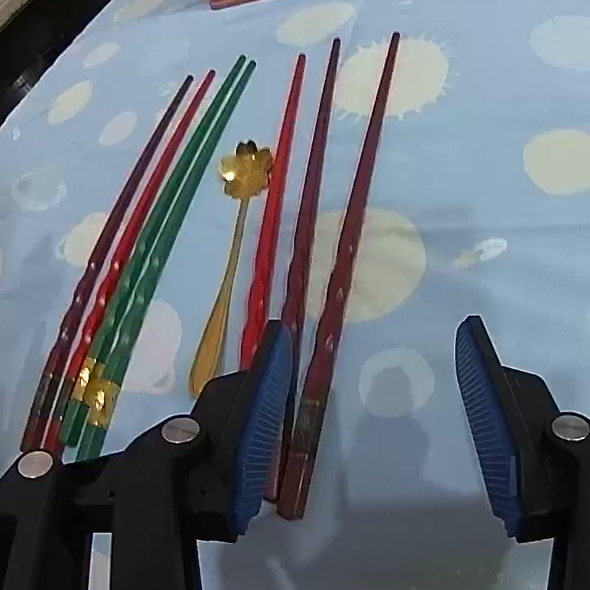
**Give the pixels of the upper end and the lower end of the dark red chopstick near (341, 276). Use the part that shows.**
(397, 32) and (288, 519)

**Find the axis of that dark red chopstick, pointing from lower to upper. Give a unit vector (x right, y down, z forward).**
(0.24, -0.88, 0.41)

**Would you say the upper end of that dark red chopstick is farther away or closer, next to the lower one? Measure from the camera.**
farther away

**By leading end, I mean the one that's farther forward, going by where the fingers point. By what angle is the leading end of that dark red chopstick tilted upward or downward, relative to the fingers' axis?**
up by 39 degrees

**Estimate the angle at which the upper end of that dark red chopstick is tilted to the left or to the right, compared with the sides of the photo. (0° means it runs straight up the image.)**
right by 13 degrees

